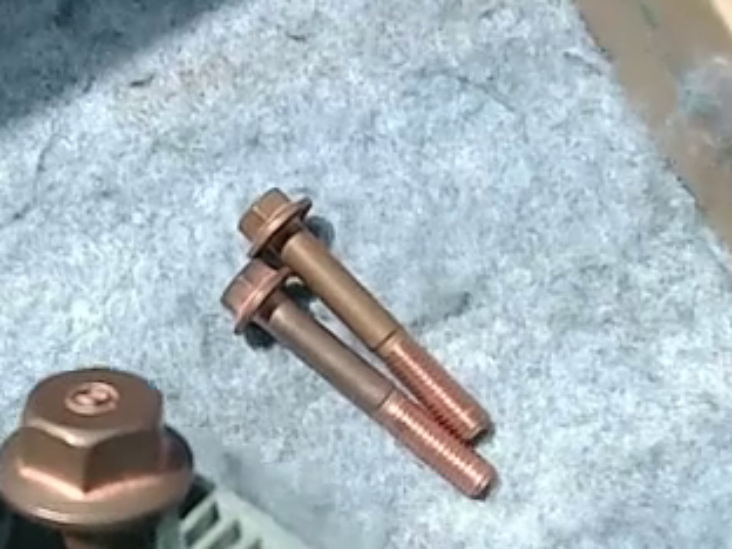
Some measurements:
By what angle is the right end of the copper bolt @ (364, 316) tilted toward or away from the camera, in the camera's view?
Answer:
Toward the camera by 1°.
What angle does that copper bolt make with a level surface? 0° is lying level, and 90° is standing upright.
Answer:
5°.
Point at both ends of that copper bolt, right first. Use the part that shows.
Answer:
(483, 433) and (252, 204)
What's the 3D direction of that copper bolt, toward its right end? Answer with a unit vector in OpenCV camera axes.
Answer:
x=0.70, y=0.71, z=-0.04
